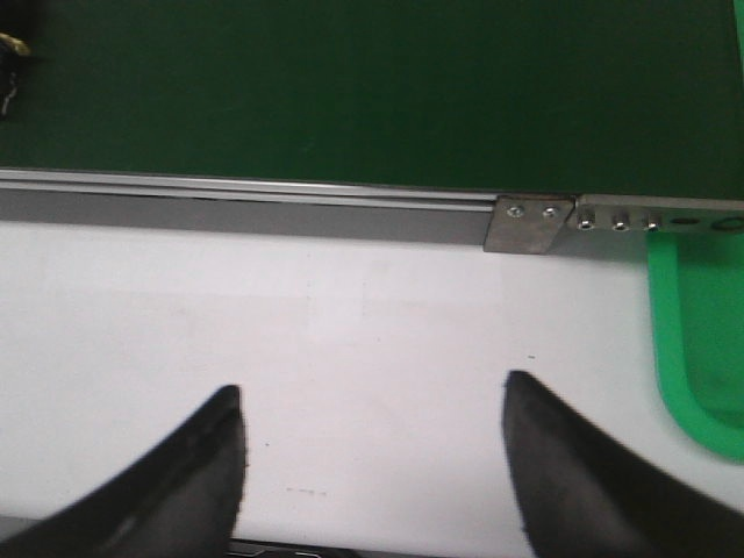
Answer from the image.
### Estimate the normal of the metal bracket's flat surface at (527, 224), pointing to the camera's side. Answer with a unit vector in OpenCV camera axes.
x=-0.08, y=0.95, z=-0.31

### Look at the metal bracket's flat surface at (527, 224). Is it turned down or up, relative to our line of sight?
down

